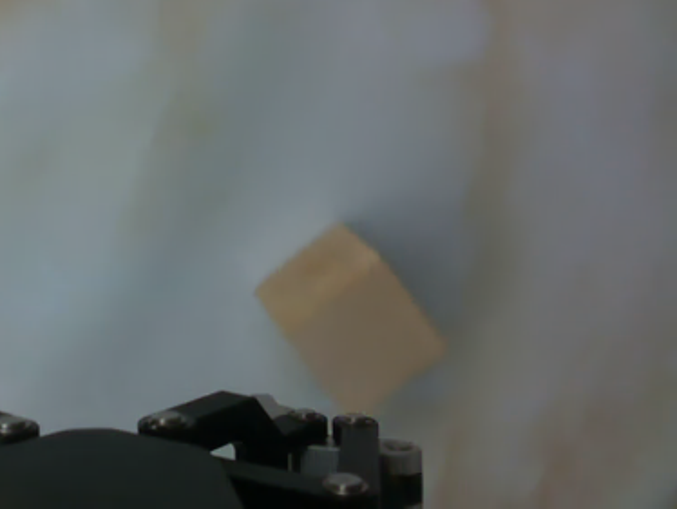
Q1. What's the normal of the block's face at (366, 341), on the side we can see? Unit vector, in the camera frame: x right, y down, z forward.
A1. (0.31, 0.27, -0.91)

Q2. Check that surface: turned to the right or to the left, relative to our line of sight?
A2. right

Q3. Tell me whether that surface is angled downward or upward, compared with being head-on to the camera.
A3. down

